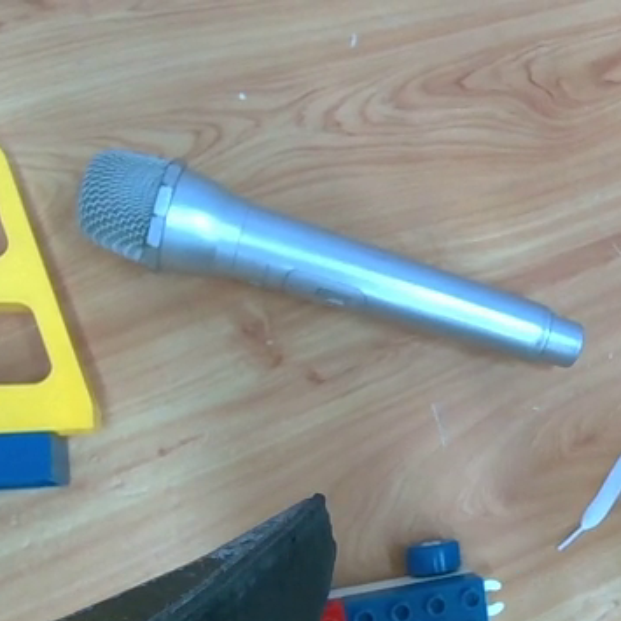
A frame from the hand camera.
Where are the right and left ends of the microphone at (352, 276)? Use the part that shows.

(582, 346) and (78, 192)

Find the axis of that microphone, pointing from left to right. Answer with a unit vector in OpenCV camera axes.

x=0.96, y=0.26, z=0.10

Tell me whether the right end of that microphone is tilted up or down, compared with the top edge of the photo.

down

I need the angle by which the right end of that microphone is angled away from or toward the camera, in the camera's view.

away by 9°

